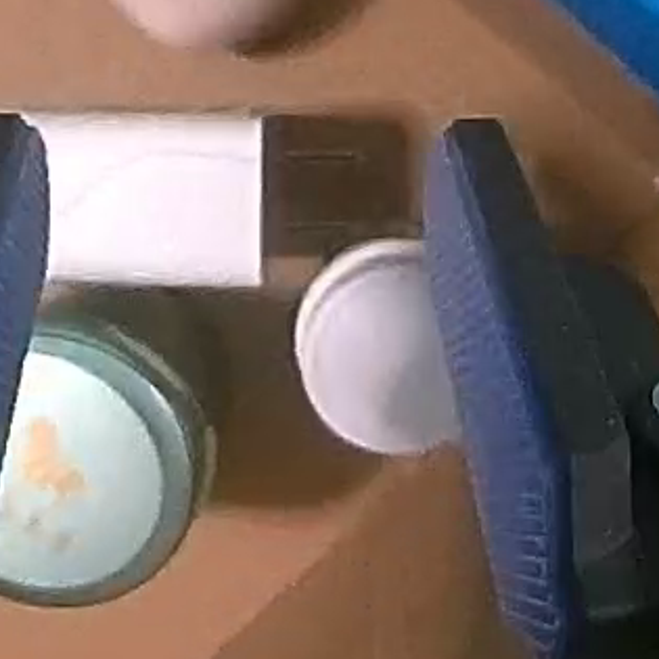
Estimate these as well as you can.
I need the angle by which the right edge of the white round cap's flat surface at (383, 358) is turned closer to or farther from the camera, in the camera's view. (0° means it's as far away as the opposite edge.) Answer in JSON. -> {"direction": "closer", "degrees": 2}
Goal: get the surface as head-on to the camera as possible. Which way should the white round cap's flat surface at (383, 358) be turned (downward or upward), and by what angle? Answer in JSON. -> {"turn": "up", "degrees": 12}
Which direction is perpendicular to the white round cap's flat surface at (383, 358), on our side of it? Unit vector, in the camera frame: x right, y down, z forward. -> x=-0.08, y=0.19, z=-0.98
